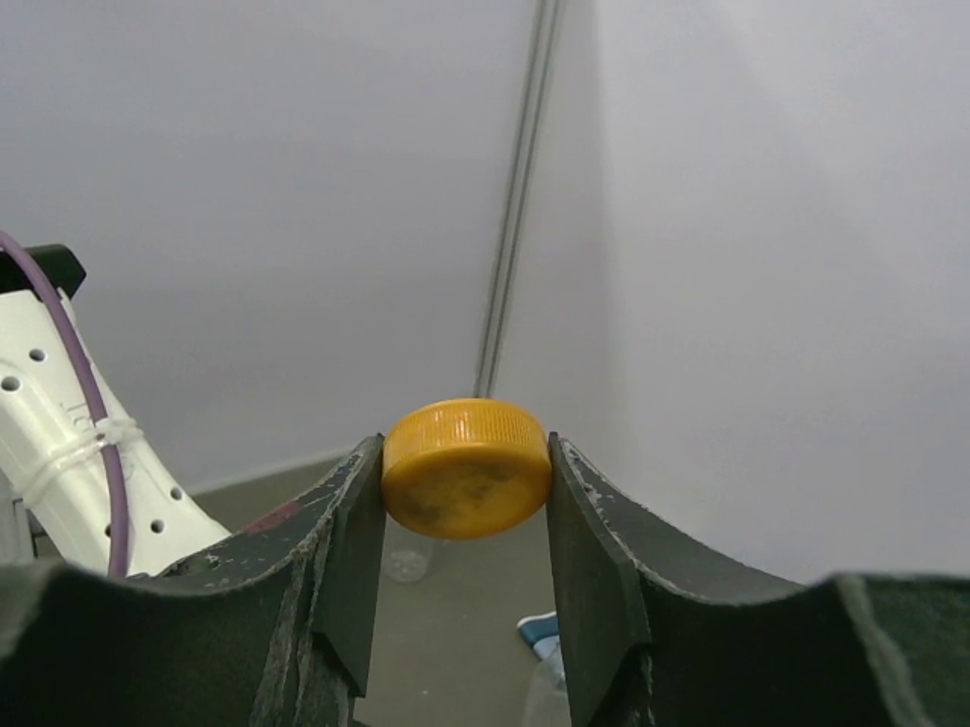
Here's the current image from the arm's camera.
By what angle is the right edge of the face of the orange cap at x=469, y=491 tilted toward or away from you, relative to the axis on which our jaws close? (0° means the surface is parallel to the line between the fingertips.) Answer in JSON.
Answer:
{"direction": "away", "degrees": 6}
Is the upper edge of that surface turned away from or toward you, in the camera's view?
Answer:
Toward.
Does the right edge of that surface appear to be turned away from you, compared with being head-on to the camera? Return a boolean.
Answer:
True
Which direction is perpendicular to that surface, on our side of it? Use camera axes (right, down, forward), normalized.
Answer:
x=0.11, y=0.67, z=-0.74
